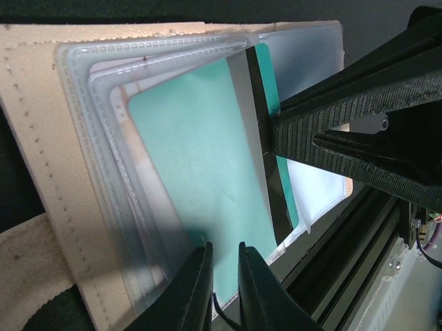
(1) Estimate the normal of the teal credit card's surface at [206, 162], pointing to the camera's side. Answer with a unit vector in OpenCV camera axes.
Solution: (0.62, 0.13, -0.77)
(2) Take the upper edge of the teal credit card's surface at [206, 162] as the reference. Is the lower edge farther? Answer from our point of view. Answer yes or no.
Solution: yes
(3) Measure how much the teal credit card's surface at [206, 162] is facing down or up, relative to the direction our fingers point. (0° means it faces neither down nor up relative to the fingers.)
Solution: up by 16 degrees
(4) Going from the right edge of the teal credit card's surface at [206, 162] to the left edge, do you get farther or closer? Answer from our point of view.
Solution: closer
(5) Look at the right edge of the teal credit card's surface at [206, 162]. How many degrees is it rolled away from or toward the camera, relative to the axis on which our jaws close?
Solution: away from the camera by 40 degrees
